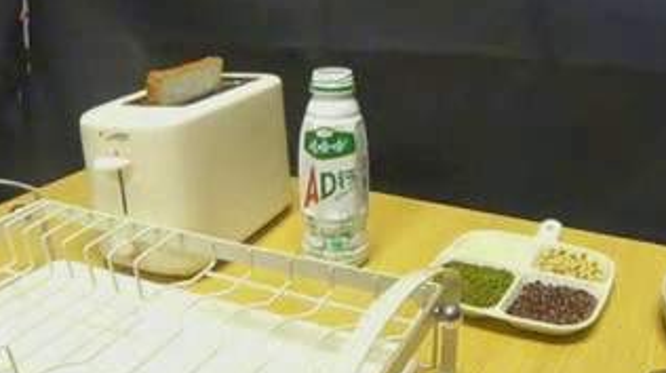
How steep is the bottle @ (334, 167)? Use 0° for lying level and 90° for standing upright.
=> 84°
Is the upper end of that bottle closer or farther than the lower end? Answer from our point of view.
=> Closer
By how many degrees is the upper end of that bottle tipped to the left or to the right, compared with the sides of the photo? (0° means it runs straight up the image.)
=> 2° to the left
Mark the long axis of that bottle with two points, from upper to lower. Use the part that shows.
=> (332, 67) and (337, 267)
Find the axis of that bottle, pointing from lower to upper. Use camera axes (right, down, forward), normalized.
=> (-0.03, -0.97, -0.24)
